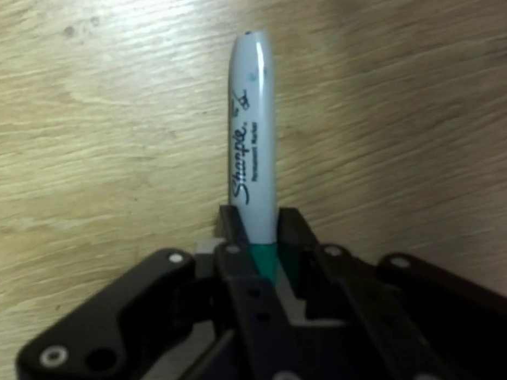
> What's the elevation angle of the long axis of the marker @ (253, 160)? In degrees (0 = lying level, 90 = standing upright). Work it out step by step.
Ends: lower (261, 282); upper (245, 32)
Axis, upper to lower (right, down, forward): [0.07, 1.00, 0.01]
Up: [0.23, 0.16, -0.96]
Result: 9 deg.
